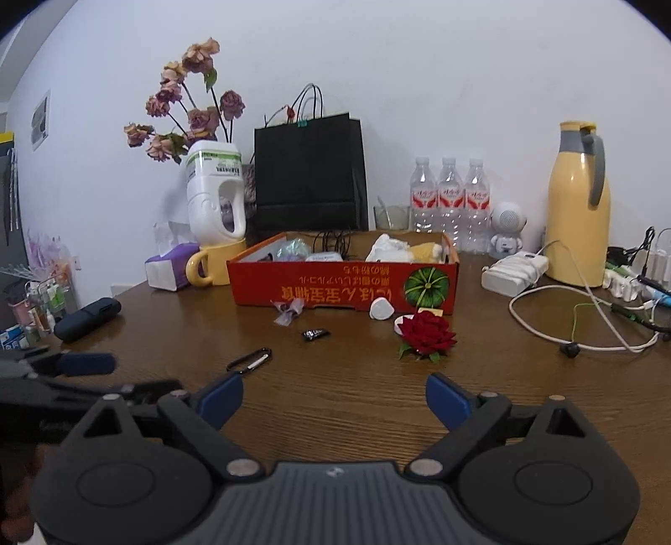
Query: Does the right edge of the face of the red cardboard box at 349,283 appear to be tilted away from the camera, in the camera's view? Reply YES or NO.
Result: NO
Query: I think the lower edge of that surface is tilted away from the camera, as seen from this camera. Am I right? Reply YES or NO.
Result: YES
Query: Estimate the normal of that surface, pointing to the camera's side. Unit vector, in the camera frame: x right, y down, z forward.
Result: x=-0.24, y=0.35, z=-0.90
